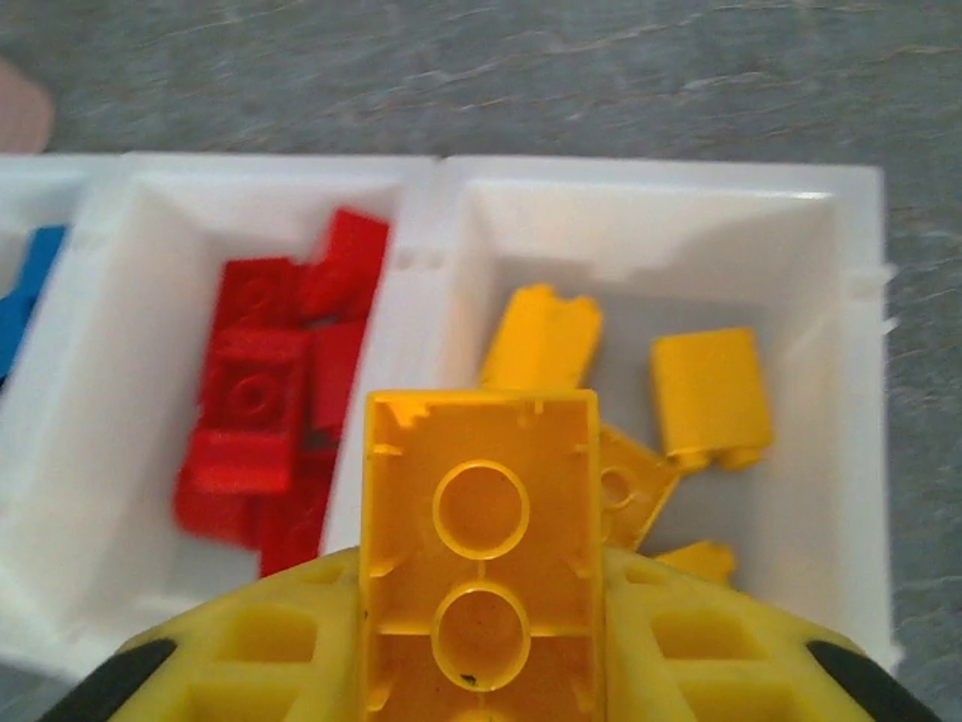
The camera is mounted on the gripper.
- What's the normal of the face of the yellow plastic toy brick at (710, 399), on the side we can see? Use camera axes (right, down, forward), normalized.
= [-0.17, -0.29, -0.94]
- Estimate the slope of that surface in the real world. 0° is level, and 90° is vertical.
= 2 deg
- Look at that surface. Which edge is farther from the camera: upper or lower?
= The upper edge
